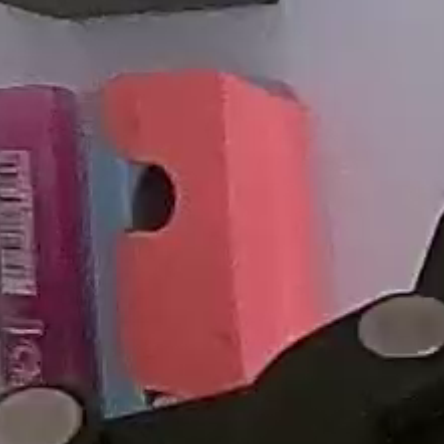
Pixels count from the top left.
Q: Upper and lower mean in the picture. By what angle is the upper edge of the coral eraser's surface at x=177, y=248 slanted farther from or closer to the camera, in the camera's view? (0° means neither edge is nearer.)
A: 1° closer
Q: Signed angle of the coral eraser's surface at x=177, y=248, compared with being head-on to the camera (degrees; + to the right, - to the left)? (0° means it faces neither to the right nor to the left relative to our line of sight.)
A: -35
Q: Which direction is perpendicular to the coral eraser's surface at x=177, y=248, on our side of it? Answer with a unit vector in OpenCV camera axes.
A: (-0.54, 0.00, -0.84)
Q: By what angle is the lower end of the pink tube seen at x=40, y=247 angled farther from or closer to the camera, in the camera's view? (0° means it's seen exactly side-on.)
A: 3° closer
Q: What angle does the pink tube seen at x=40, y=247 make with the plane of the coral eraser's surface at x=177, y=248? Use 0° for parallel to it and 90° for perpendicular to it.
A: 2°
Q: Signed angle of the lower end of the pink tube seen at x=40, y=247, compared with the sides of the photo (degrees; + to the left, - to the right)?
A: -3
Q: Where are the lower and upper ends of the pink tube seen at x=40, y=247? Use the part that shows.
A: x=53, y=408 and x=36, y=84
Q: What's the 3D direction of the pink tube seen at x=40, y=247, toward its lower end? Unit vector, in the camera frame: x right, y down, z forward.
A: (0.04, 1.00, -0.06)
